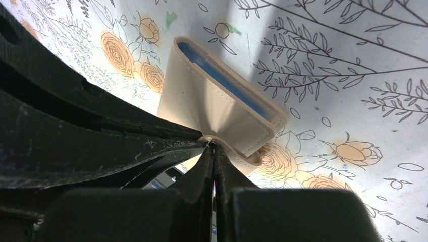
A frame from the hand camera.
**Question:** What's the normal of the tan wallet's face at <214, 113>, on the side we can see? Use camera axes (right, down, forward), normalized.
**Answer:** [-0.52, 0.56, -0.65]

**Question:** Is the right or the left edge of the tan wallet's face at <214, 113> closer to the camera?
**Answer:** Right

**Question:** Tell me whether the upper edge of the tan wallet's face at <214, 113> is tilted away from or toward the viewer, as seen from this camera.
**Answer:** Toward

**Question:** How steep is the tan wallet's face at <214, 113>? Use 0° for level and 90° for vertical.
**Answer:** 4°

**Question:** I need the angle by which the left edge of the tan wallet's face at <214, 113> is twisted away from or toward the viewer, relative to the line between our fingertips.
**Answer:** 31° away

